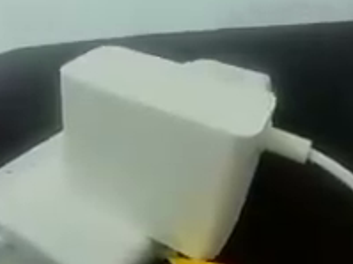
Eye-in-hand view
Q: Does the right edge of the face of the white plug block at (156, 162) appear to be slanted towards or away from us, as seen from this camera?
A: towards us
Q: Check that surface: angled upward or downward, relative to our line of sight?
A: downward
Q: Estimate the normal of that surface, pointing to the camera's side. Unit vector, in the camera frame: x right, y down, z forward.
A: x=-0.44, y=0.44, z=-0.78
